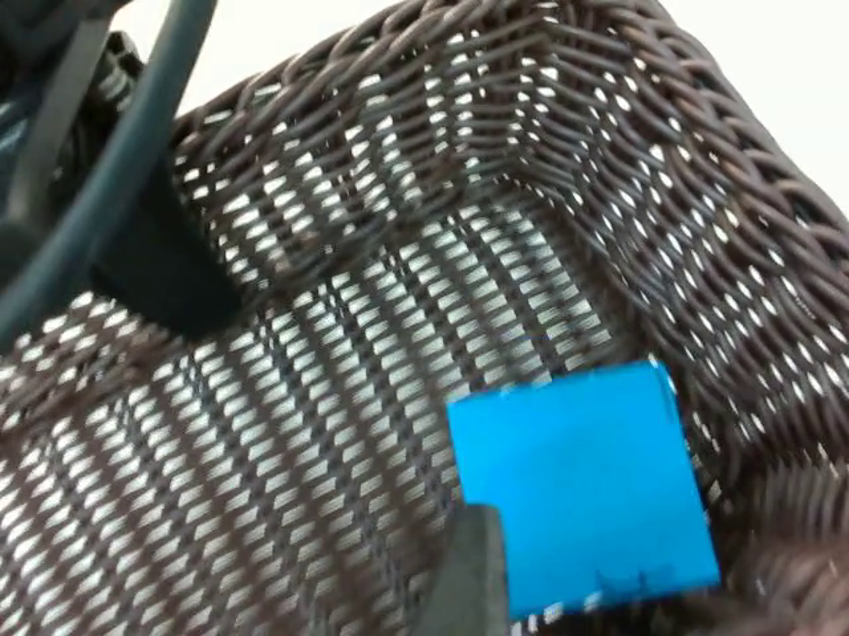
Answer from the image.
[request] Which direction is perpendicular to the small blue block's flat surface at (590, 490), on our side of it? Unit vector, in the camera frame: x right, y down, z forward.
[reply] (-0.06, -0.24, -0.97)
